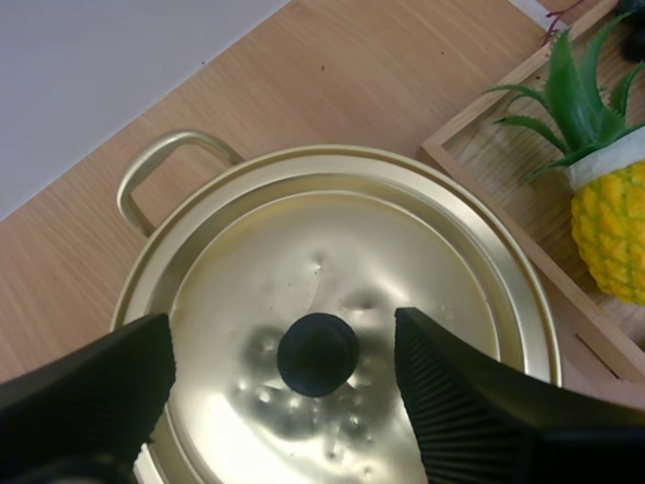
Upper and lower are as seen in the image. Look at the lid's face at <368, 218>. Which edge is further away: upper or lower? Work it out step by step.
Normal (right, down, forward): [-0.10, -0.23, -0.97]
Result: upper

